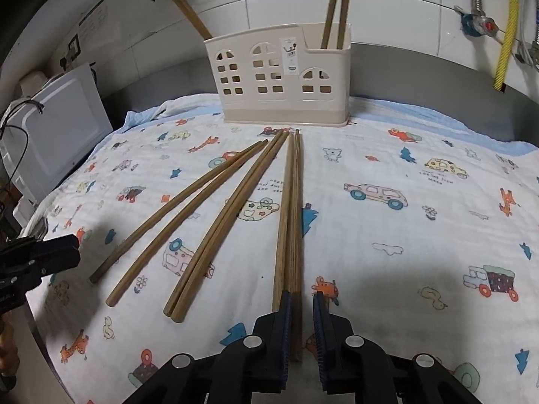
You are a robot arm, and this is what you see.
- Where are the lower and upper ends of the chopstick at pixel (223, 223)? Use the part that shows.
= (171, 319) and (286, 132)
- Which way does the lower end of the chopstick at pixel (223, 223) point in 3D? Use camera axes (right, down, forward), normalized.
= x=-0.36, y=0.67, z=-0.65
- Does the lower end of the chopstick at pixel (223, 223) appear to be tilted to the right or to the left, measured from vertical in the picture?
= left
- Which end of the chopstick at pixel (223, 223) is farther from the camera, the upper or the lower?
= upper
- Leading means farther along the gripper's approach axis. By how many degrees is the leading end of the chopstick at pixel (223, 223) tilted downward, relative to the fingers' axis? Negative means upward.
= -39
